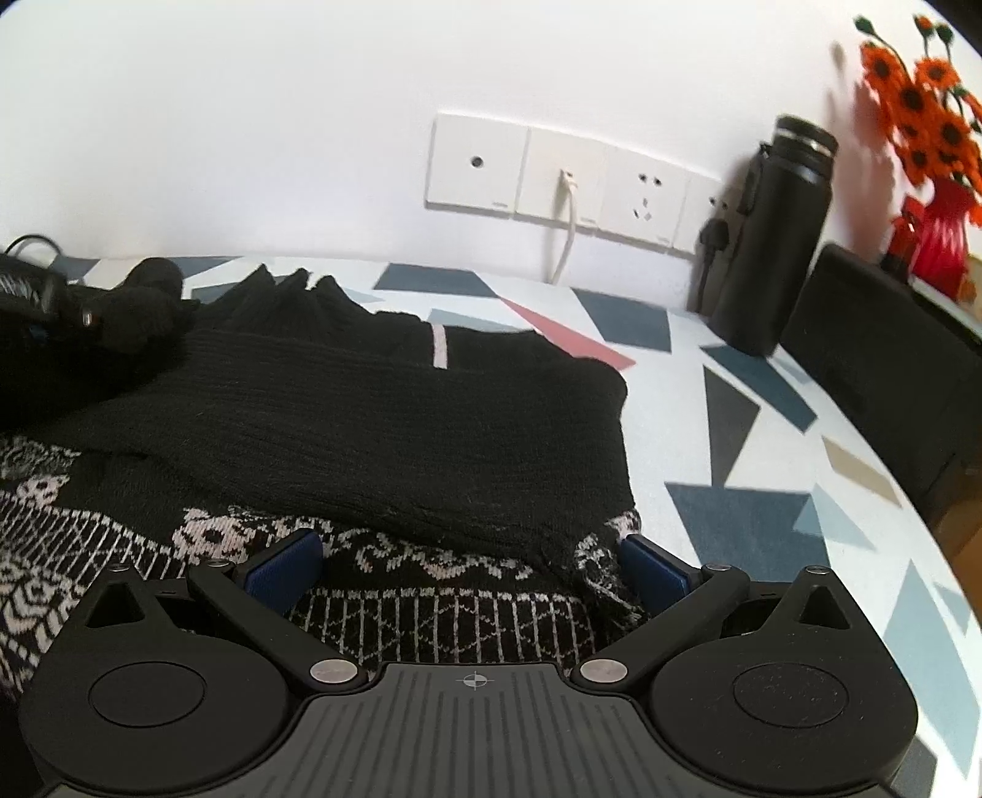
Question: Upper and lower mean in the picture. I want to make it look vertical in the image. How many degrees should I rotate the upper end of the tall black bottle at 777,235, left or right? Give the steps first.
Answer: Ends: upper 800,119; lower 740,350
Result: turn it left by 15 degrees

